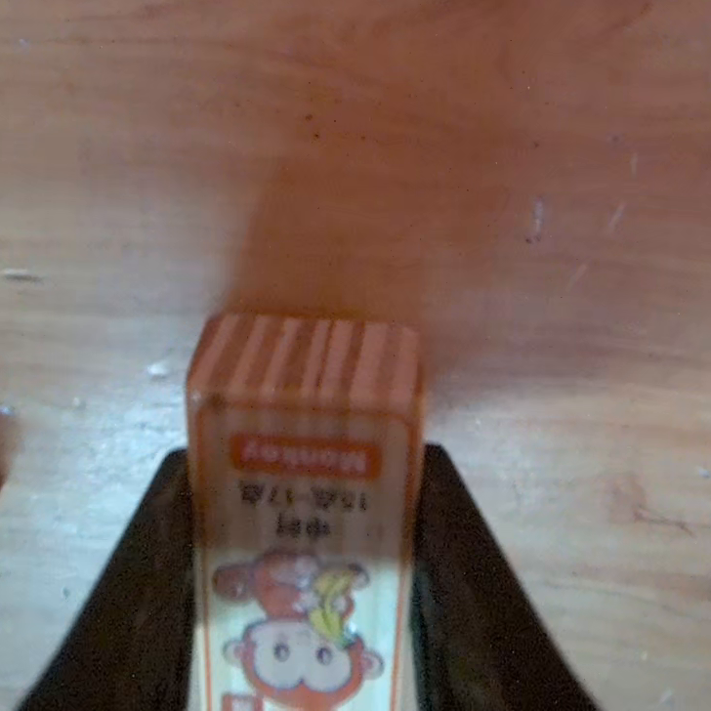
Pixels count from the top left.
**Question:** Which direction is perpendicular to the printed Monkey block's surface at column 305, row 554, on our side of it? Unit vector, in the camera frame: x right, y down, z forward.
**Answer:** x=-0.01, y=0.48, z=-0.88

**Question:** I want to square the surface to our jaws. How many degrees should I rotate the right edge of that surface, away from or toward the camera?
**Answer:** turn it away from the camera by 4 deg

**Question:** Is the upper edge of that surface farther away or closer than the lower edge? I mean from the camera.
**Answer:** closer

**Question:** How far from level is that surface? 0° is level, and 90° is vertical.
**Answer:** 4 deg

